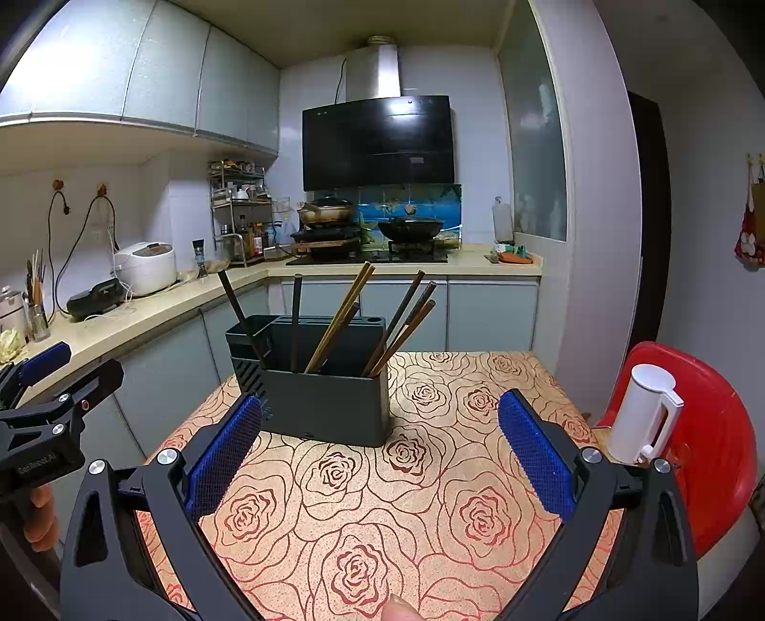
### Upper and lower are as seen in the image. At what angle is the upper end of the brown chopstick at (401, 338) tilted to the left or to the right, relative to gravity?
To the right by 32 degrees.

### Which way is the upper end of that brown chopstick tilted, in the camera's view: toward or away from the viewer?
Toward the viewer.

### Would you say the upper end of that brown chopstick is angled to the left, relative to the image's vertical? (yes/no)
No.

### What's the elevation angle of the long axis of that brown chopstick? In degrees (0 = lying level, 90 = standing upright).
52 degrees.

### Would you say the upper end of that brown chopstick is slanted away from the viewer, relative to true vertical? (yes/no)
No.

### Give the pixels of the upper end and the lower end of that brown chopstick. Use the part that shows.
(433, 299) and (369, 378)

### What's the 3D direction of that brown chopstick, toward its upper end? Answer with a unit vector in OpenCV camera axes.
x=0.45, y=-0.66, z=-0.61

